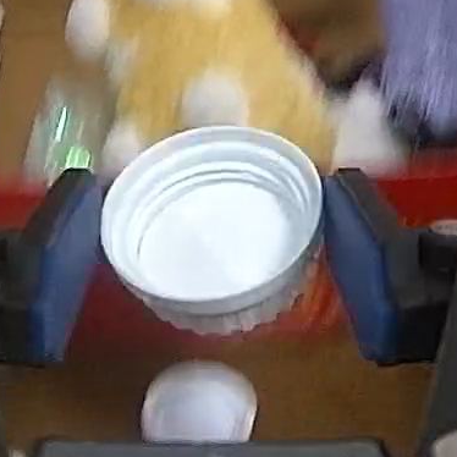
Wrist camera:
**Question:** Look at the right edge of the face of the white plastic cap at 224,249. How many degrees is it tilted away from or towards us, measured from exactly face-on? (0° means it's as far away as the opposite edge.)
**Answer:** 8 degrees towards

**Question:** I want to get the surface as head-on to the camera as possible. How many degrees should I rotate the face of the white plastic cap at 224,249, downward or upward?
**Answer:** turn it 32 degrees down

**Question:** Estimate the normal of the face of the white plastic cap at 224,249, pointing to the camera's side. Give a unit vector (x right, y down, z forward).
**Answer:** [-0.11, -0.55, -0.83]

